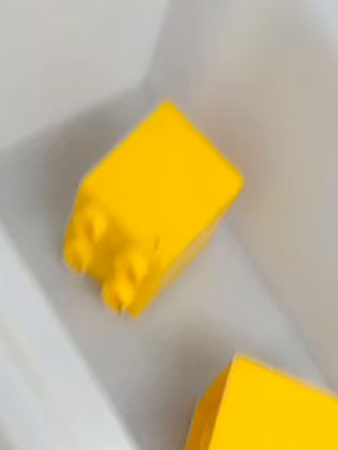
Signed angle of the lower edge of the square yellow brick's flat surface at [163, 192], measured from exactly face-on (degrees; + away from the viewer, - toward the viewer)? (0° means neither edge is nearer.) -32
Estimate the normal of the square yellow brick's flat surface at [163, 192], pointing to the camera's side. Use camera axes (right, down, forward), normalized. x=0.27, y=-0.49, z=-0.83
